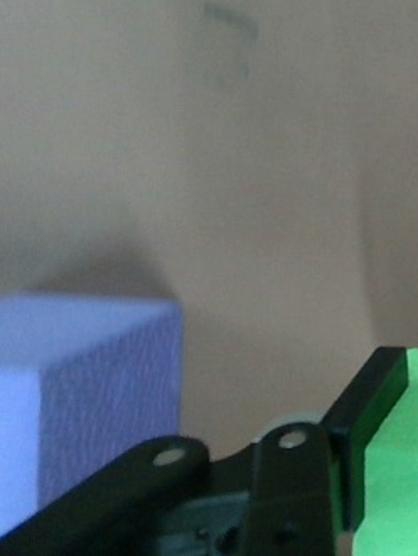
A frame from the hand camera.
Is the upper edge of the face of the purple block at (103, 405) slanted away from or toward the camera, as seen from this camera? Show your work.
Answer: Normal (right, down, forward): x=0.86, y=0.09, z=-0.50
Result: Toward
